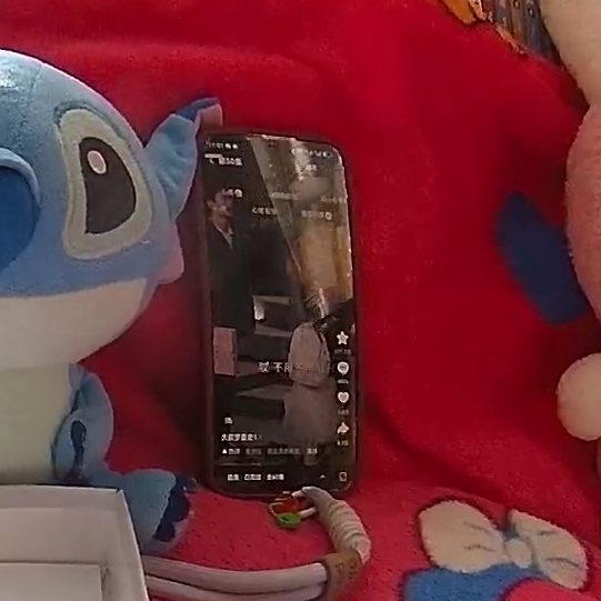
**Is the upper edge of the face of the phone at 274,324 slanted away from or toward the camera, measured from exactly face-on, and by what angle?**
away by 2 degrees

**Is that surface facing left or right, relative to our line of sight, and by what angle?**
right by 20 degrees

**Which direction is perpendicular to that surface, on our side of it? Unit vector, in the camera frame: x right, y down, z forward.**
[0.37, -0.06, -0.93]

